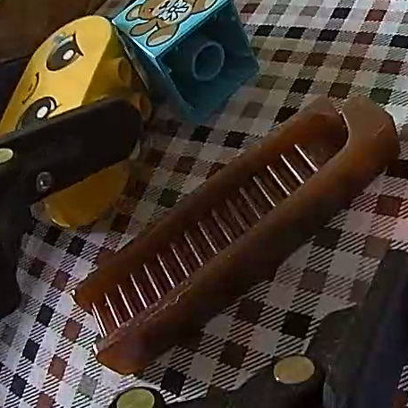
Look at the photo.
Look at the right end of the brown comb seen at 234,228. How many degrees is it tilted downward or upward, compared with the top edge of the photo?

Up by 38 deg

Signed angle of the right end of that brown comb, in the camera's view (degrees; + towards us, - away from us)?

1

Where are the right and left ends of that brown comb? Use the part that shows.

387,113 and 89,347

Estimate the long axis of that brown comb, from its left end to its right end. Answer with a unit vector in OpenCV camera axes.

[0.81, -0.59, -0.04]

